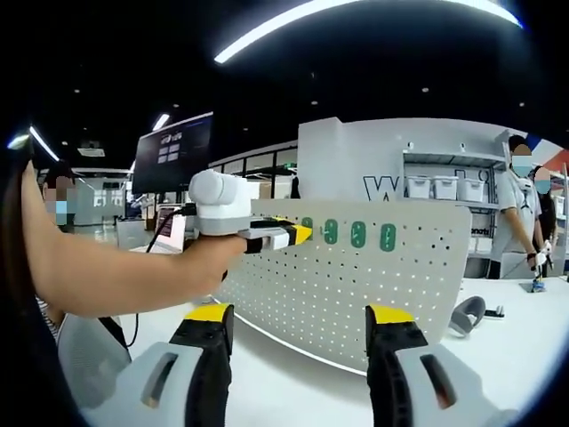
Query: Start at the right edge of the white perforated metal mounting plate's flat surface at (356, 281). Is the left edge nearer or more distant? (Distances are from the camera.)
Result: more distant
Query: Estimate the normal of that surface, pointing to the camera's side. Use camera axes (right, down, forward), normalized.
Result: [-0.63, 0.02, -0.78]
